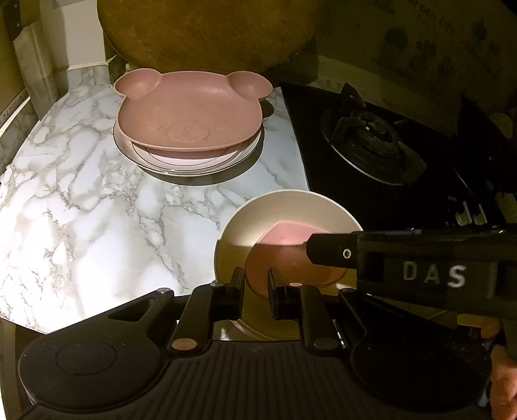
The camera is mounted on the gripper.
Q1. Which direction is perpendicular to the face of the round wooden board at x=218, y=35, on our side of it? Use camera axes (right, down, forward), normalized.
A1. (0.07, 0.86, -0.51)

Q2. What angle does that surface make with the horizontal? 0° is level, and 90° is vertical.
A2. 88 deg

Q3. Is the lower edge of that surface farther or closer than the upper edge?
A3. Farther

